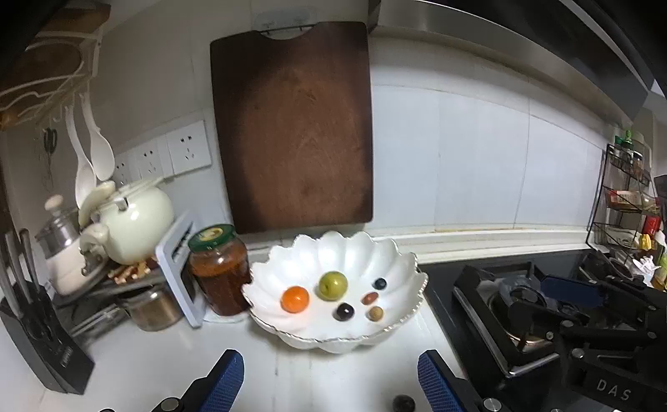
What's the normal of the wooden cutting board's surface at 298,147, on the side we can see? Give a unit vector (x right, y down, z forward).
(0.08, 0.32, -0.95)

